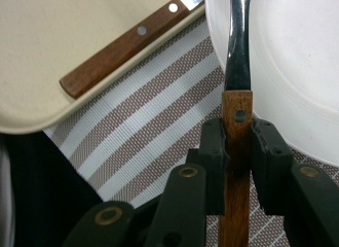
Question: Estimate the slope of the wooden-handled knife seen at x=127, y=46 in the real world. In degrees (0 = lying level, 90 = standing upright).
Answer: 3 deg.

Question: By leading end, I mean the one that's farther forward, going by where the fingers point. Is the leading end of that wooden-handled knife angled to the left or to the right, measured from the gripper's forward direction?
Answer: To the right.

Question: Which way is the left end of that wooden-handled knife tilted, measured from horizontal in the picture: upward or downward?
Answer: Downward.

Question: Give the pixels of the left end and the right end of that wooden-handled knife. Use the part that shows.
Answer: x=65, y=91 and x=185, y=4

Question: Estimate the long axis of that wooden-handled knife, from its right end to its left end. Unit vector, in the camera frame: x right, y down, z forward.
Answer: [-0.76, 0.65, -0.03]

